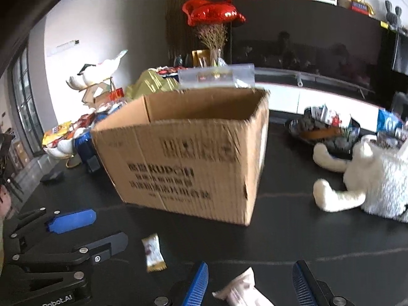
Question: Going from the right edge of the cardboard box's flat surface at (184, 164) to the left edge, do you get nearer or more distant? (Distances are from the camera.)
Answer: more distant

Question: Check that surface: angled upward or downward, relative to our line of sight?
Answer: downward

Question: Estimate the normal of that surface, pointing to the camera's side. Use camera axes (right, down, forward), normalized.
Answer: [-0.37, 0.52, -0.77]

